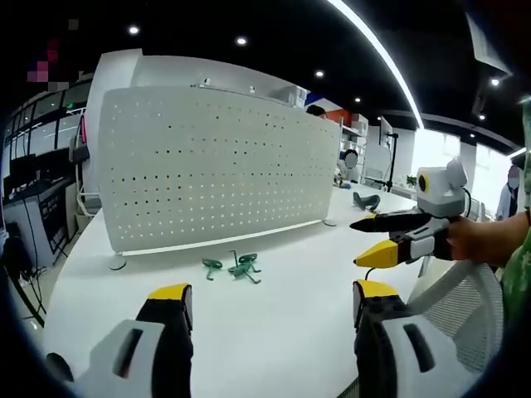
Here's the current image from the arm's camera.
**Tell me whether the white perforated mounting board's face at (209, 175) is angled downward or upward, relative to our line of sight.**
downward

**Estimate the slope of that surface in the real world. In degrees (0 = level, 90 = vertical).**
90°

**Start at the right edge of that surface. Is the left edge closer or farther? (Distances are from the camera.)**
closer

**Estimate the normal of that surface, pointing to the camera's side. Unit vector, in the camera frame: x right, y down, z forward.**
[0.53, 0.28, -0.80]

